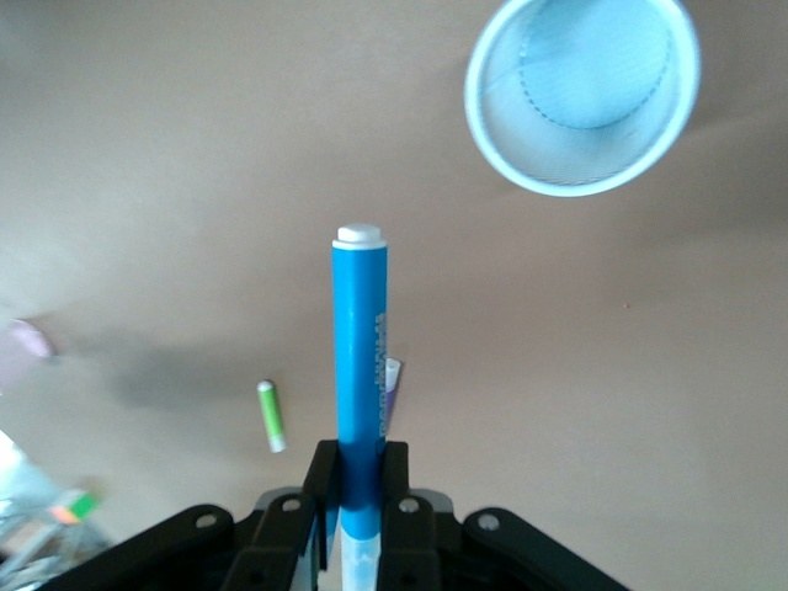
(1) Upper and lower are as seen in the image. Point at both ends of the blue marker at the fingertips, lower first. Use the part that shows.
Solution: column 361, row 589 and column 359, row 224
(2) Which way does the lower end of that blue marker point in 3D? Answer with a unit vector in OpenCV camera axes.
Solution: x=-0.01, y=0.97, z=0.23
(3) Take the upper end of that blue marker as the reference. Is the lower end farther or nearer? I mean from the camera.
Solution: Farther.
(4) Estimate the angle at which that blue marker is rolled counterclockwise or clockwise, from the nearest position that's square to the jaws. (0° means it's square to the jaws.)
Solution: Clockwise by 2°.
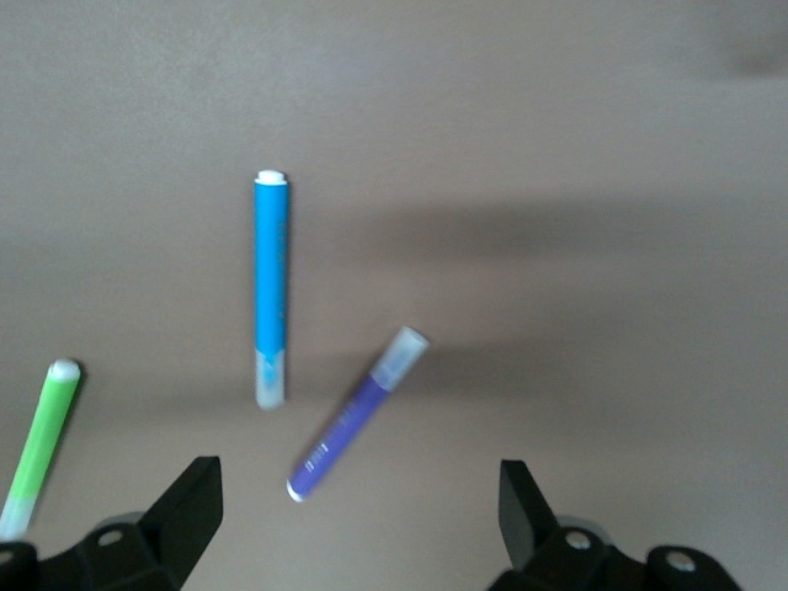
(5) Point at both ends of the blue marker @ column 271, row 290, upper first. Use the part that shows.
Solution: column 271, row 170 and column 271, row 409
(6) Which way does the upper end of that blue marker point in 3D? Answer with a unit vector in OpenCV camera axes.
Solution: x=0.08, y=-0.94, z=-0.32
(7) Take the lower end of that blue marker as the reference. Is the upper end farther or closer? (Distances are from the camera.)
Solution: Closer.
